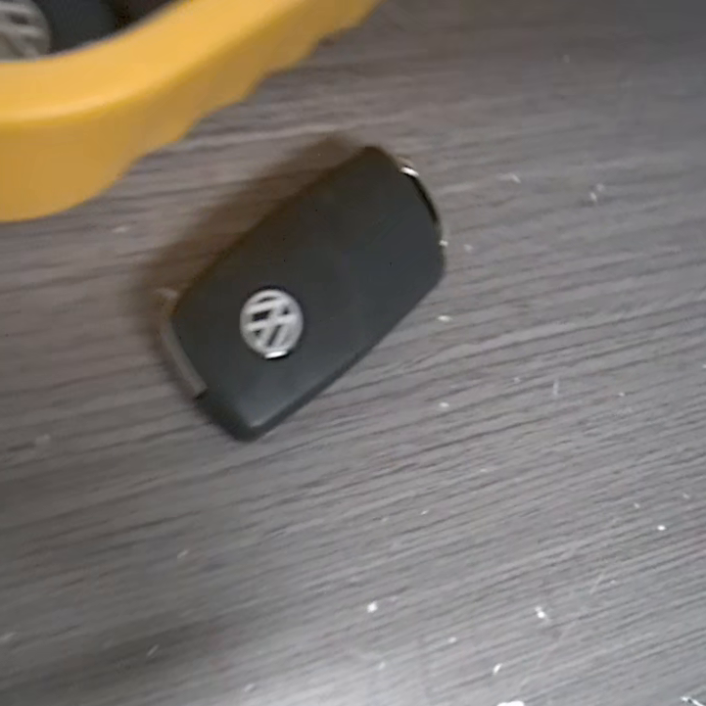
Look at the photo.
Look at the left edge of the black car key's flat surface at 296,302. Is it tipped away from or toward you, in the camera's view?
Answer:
toward
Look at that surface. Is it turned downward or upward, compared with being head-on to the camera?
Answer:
up
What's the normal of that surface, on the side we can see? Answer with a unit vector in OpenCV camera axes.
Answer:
x=0.43, y=-0.16, z=-0.89
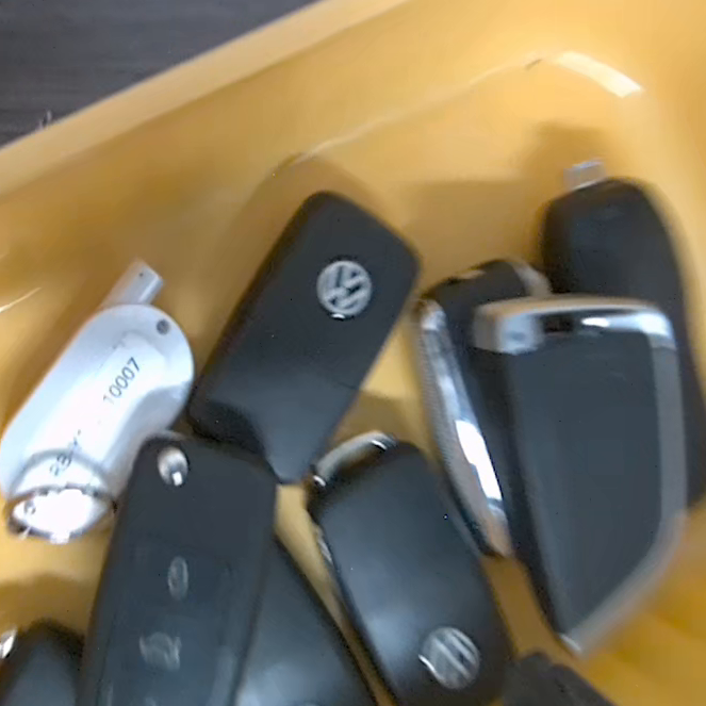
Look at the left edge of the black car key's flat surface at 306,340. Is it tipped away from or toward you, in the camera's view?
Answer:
toward
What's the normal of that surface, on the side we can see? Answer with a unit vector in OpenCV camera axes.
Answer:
x=0.33, y=0.04, z=-0.94
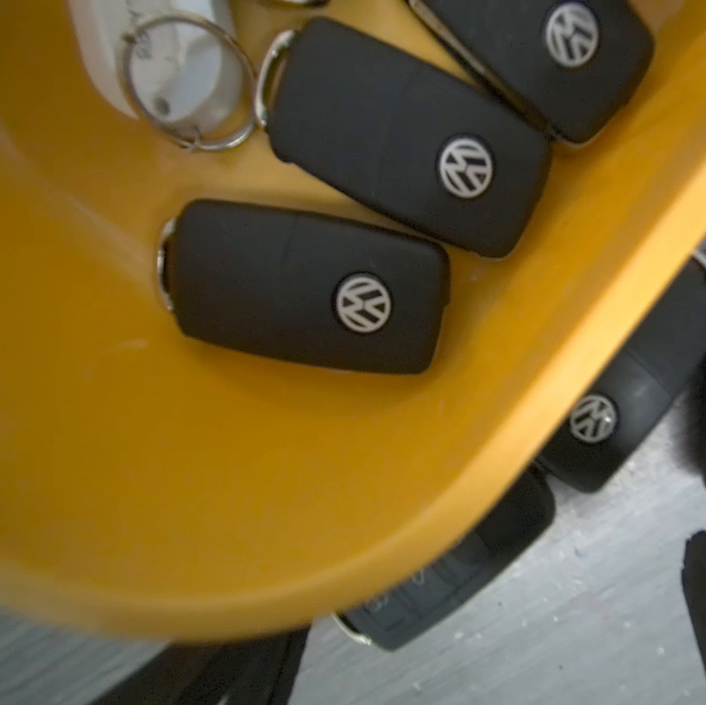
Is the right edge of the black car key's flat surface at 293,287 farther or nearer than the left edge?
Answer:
nearer
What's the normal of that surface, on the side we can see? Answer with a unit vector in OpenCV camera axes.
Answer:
x=-0.24, y=0.15, z=-0.96
